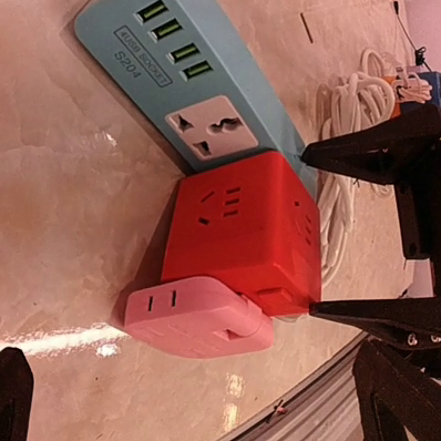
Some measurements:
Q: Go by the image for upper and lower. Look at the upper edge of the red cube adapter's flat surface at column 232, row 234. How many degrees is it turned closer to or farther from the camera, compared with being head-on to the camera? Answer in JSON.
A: {"direction": "farther", "degrees": 32}
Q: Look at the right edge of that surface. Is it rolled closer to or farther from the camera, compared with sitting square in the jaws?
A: Closer
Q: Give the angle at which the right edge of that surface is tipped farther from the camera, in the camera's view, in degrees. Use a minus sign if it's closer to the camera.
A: -31
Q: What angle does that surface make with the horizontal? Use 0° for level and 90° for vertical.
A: 87°
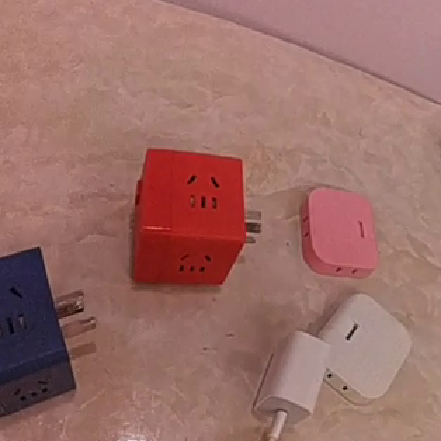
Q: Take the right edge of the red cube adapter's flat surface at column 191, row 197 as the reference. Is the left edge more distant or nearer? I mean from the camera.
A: Nearer
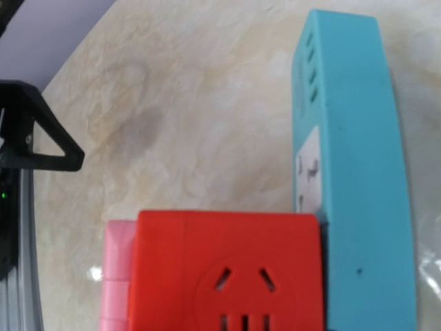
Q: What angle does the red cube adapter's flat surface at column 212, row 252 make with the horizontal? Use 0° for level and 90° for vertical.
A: 41°
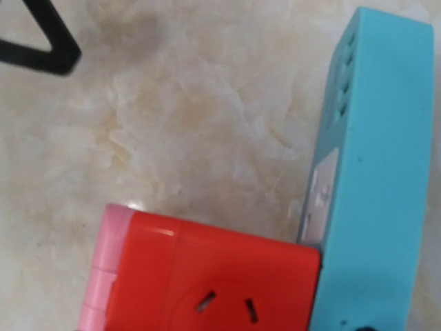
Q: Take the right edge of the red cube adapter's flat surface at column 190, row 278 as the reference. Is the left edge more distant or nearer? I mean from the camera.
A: More distant
